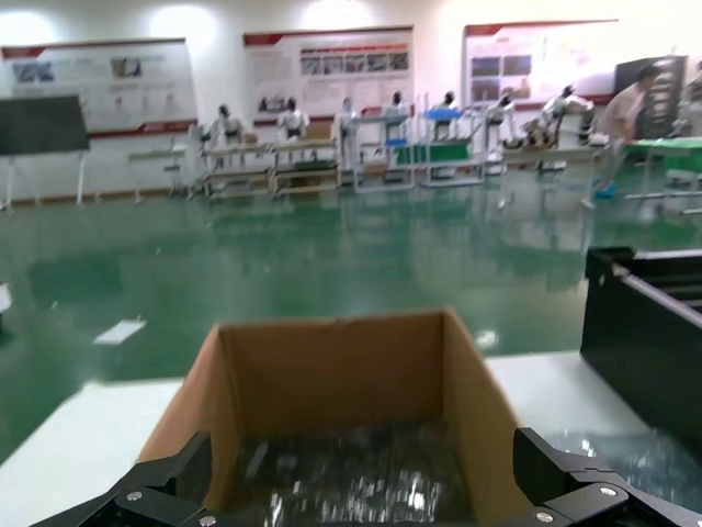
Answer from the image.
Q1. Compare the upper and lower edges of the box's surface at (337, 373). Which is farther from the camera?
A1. the lower edge

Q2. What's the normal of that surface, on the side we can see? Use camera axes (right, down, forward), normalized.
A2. [0.02, 0.31, -0.95]

